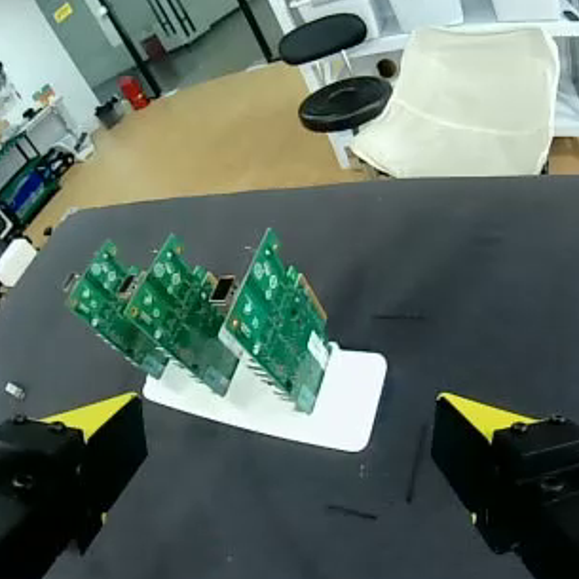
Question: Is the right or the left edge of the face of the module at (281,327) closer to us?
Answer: The left edge.

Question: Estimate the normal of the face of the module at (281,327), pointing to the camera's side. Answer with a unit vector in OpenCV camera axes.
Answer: (0.88, 0.03, -0.48)

